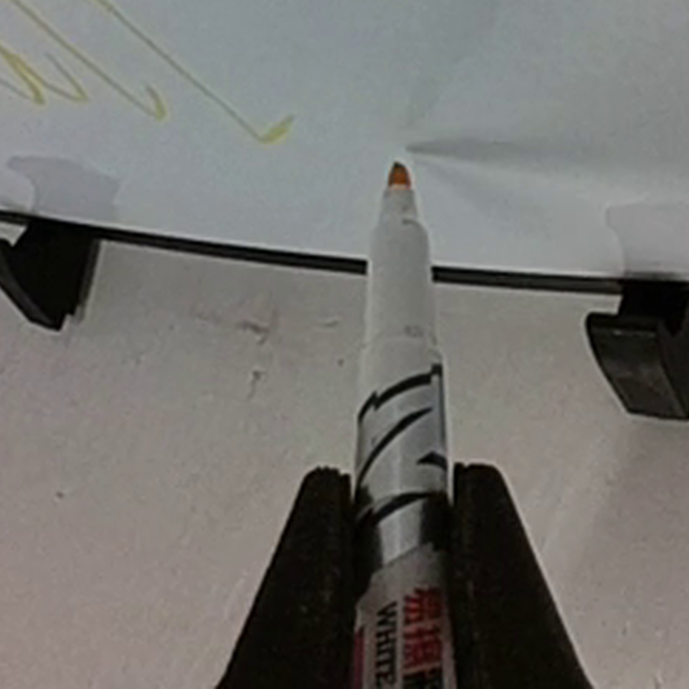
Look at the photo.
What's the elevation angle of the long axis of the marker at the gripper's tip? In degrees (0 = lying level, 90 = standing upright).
36°
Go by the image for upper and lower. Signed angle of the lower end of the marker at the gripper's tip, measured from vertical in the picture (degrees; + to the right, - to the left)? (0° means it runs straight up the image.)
1
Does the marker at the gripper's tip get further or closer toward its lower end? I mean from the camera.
closer
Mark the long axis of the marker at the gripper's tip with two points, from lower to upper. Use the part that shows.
(404, 688) and (399, 165)
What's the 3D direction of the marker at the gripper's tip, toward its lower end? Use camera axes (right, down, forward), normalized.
[-0.04, 0.68, -0.73]
